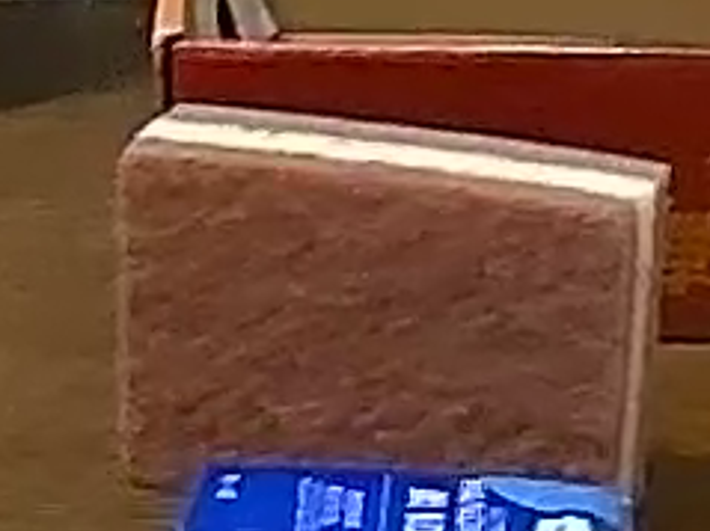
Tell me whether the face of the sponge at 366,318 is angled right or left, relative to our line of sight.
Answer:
left
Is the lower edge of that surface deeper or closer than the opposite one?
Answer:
deeper
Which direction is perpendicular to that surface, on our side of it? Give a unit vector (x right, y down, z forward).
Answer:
x=-0.30, y=0.30, z=-0.90
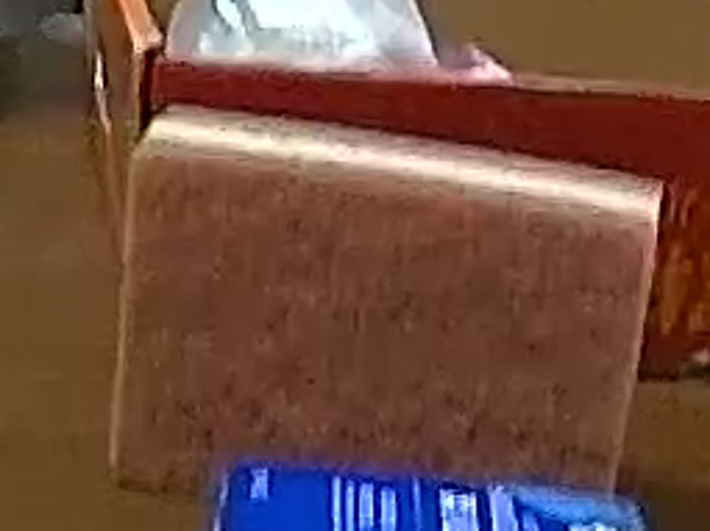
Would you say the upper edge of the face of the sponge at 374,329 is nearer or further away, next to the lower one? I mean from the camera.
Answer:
nearer
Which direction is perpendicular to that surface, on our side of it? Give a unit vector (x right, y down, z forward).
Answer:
x=-0.17, y=0.26, z=-0.95
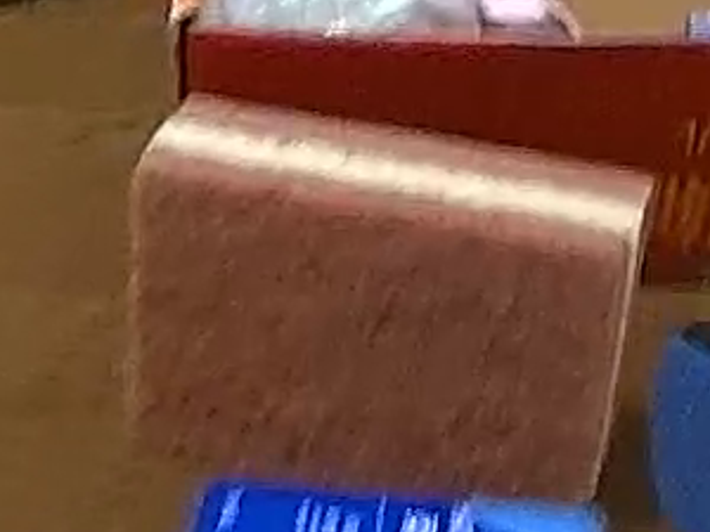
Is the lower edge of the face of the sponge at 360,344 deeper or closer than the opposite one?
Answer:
deeper
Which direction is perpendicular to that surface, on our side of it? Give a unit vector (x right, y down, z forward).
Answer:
x=-0.27, y=0.45, z=-0.85
